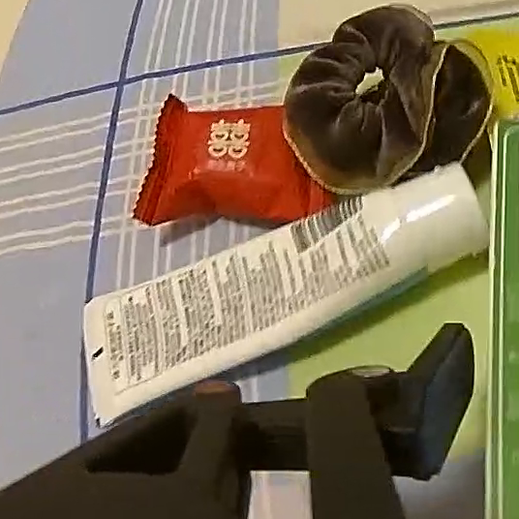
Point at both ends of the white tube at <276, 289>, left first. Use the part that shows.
<79, 378> and <478, 198>
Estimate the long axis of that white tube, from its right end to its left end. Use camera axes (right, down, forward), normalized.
x=-0.85, y=0.39, z=0.35
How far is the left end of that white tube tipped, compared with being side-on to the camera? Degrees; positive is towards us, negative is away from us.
-22
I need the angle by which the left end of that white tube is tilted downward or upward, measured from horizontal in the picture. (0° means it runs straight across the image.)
24° downward
